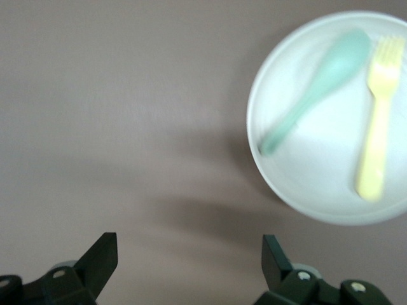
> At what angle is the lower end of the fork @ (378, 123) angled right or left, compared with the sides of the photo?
Left by 9 deg
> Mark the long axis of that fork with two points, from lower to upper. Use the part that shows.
(366, 200) and (392, 36)
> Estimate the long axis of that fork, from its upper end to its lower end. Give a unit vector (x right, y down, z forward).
[-0.11, 0.99, 0.05]
